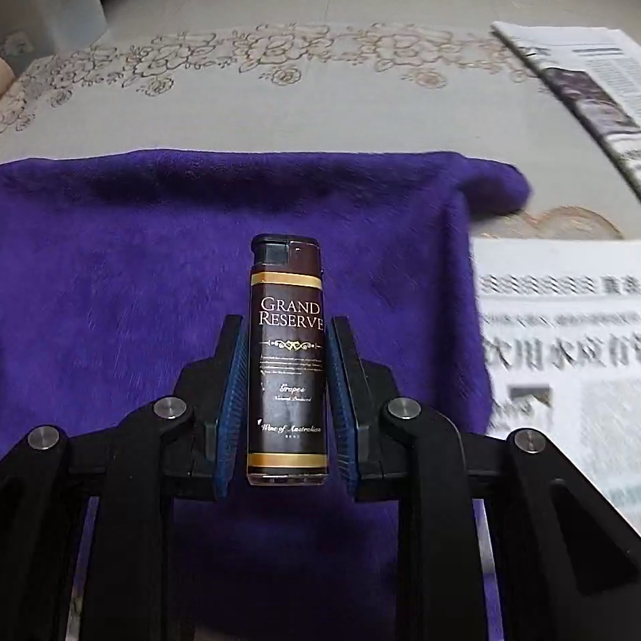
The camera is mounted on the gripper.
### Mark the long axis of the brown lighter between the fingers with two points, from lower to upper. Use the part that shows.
column 283, row 487 and column 291, row 235

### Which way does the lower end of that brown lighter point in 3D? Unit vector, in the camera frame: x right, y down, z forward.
(0.00, 0.95, -0.30)

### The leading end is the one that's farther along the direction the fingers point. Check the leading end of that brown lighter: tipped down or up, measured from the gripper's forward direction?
Up.

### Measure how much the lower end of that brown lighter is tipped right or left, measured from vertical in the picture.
2° left.

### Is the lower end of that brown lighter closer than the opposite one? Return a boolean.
True

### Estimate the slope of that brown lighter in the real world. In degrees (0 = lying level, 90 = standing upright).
7°.

